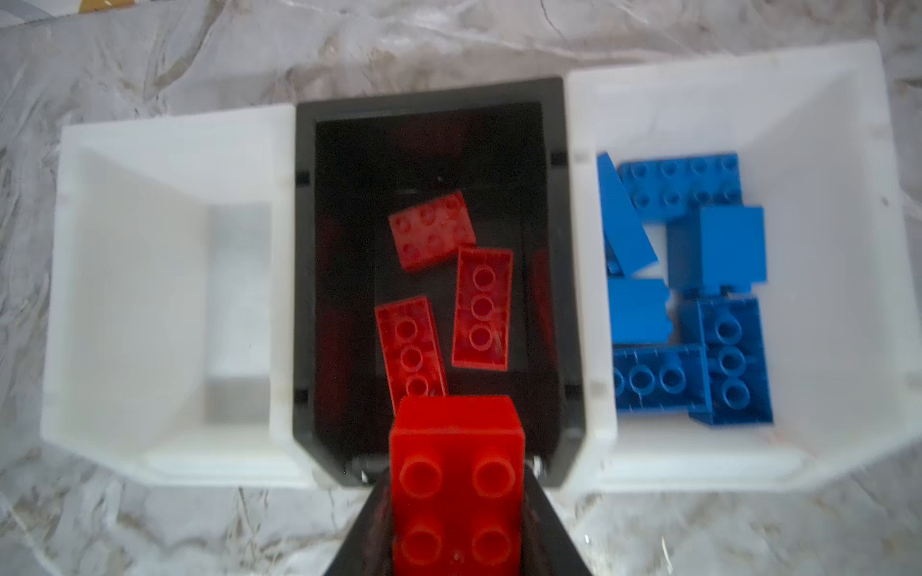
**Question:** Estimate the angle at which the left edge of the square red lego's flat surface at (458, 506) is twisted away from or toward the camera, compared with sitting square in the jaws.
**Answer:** Away from the camera by 2 degrees

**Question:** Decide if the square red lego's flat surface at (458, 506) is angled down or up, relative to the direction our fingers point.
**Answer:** Up

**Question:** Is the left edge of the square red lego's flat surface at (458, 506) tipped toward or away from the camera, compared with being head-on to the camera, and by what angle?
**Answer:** Away from the camera by 1 degree

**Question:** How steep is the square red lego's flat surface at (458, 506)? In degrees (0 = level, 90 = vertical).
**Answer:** 10 degrees

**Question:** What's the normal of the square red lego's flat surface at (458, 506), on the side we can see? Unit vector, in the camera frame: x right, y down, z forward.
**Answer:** (0.00, 0.04, -1.00)

